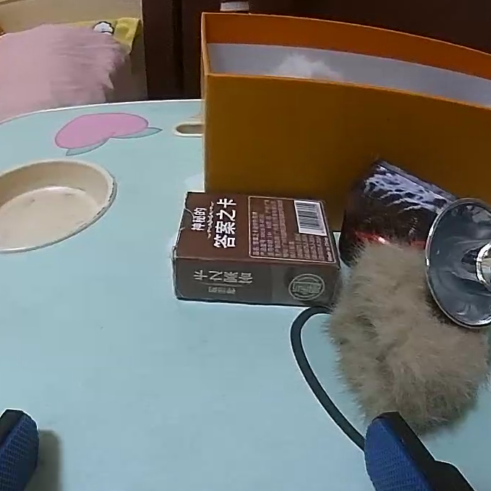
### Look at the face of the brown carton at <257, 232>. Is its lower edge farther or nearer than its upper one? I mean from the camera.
nearer

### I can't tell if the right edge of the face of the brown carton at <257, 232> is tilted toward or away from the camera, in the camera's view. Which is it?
away from the camera

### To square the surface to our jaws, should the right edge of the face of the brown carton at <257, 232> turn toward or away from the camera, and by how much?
0°

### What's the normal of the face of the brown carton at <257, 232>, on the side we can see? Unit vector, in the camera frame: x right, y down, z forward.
x=0.09, y=-0.75, z=-0.66

